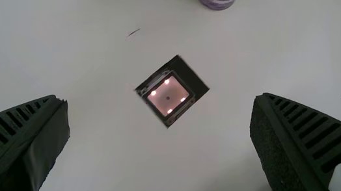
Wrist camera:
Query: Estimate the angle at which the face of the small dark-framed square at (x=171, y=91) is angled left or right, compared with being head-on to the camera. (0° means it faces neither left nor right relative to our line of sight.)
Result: 5° right
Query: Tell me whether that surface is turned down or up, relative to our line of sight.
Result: up
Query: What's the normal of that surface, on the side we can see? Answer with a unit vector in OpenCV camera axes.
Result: (0.08, -0.15, -0.99)
